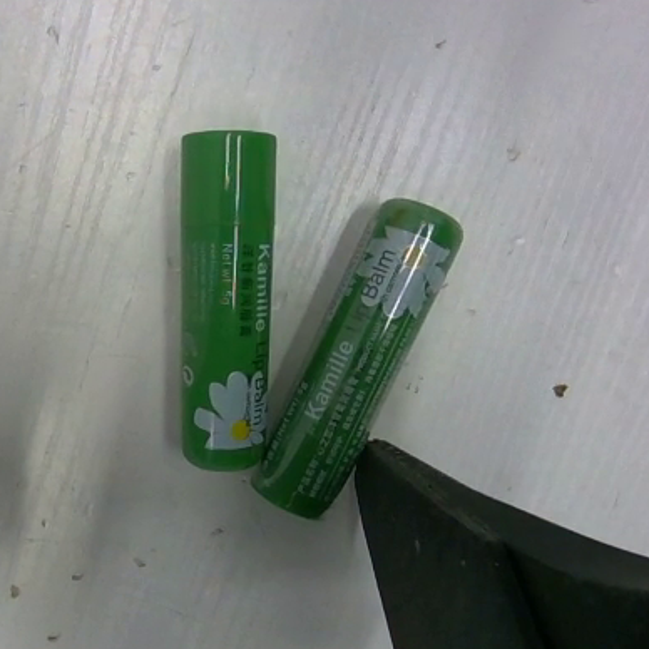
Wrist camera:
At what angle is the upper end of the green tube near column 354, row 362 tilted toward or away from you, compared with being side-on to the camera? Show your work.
Ends: upper column 426, row 205; lower column 286, row 509
Axis, lower to upper (right, down, forward): x=0.40, y=-0.92, z=-0.01
Result: Toward by 3 degrees.
